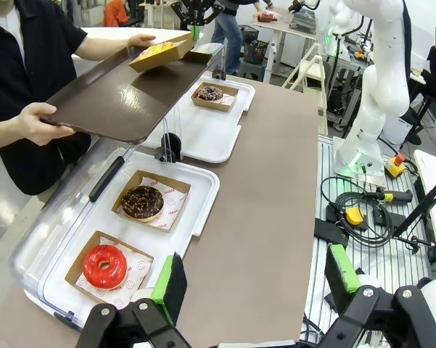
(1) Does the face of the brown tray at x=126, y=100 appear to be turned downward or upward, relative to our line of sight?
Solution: Up
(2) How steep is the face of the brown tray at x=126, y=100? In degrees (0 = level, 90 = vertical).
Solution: 4 degrees
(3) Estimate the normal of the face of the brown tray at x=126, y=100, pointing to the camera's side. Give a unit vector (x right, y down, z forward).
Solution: x=0.03, y=-0.69, z=-0.72
